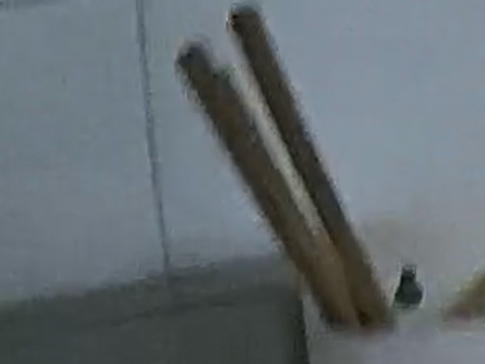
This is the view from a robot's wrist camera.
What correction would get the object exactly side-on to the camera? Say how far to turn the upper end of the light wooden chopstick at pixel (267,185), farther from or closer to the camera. Turn it 41 degrees farther from the camera
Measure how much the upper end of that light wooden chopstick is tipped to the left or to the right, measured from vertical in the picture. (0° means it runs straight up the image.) 29 degrees left
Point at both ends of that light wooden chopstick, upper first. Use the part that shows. (190,43) and (350,325)
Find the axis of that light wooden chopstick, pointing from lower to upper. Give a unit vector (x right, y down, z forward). x=-0.41, y=-0.66, z=-0.63
